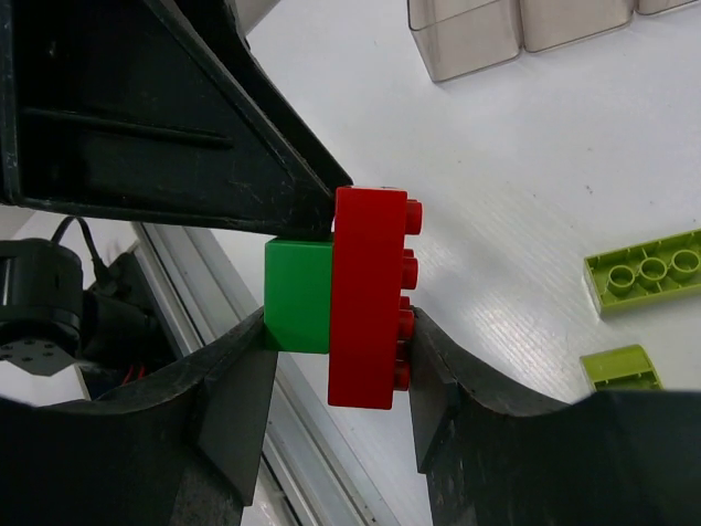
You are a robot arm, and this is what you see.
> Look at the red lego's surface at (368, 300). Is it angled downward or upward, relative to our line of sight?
down
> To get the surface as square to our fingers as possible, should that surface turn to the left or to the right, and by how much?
turn it right by 5 degrees
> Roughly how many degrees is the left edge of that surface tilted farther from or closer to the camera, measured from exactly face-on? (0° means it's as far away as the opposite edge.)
farther by 3 degrees
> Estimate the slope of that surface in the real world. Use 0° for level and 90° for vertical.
37 degrees
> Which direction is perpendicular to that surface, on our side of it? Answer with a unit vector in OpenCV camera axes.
x=-0.09, y=0.18, z=-0.98
